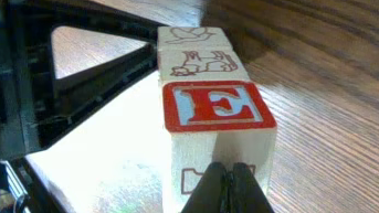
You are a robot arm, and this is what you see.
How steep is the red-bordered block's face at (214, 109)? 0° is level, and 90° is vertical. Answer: 87°.
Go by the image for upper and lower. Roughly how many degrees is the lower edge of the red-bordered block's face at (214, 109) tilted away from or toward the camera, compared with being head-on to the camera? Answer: 58° toward.
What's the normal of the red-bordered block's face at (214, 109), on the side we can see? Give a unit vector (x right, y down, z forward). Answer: (0.00, -0.85, -0.52)
